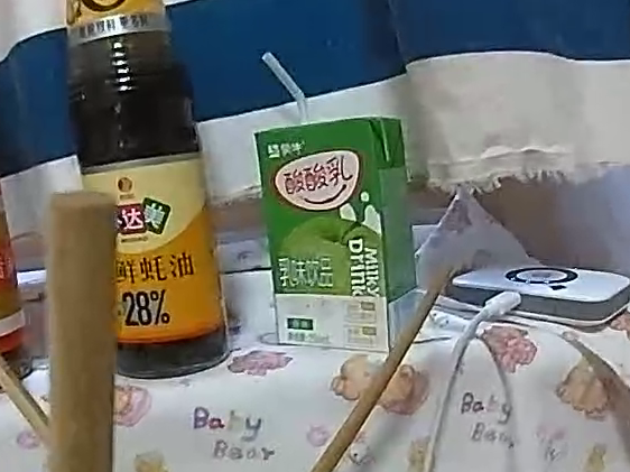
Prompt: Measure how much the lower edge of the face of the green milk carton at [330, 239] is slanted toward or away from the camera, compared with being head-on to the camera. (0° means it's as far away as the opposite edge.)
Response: Away from the camera by 8 degrees

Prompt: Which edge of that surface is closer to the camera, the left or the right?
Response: The right edge

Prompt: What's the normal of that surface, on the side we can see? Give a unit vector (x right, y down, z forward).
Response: x=-0.47, y=0.12, z=-0.88

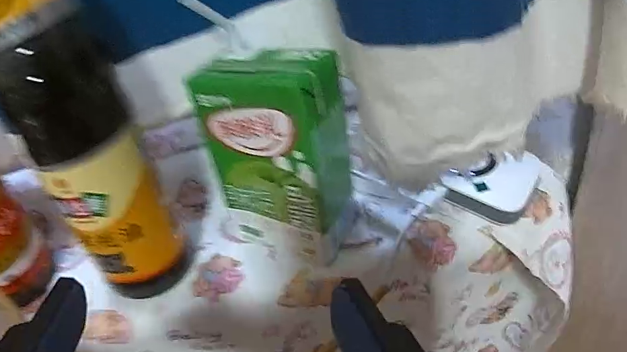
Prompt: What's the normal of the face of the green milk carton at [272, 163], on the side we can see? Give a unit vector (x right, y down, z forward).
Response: x=-0.44, y=0.56, z=-0.70

